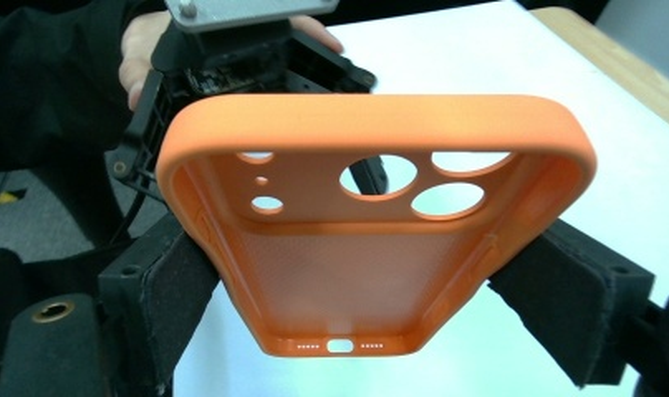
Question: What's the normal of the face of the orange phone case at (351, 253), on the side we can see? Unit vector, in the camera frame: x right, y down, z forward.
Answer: (0.02, 0.79, -0.62)

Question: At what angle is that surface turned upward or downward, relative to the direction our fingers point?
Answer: downward by 34°

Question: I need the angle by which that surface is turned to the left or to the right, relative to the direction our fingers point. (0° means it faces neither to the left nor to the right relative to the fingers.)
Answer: 0°

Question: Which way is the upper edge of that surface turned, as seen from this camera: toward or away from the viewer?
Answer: toward the viewer

